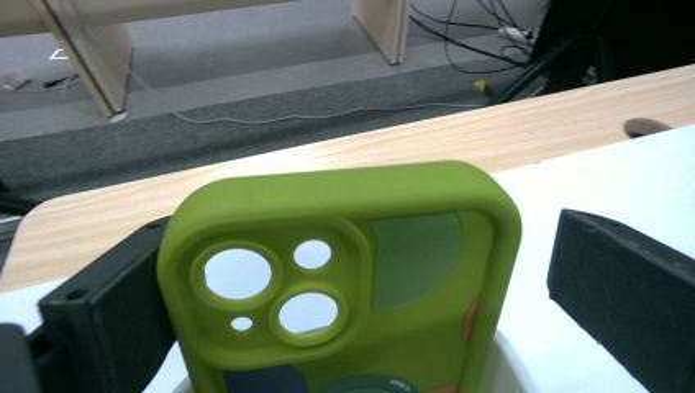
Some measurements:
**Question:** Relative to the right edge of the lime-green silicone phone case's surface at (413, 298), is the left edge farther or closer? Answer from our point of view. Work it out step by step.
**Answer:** Normal (right, down, forward): x=0.12, y=0.43, z=-0.90
Result: closer

